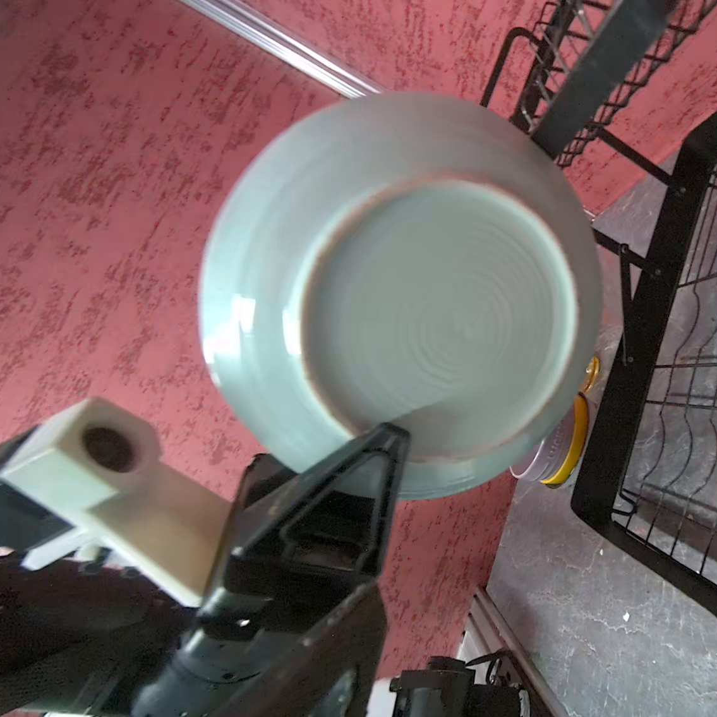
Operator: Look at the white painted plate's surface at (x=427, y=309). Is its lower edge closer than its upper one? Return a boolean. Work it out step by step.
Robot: Normal (right, down, forward): x=0.12, y=0.29, z=-0.95
Result: False
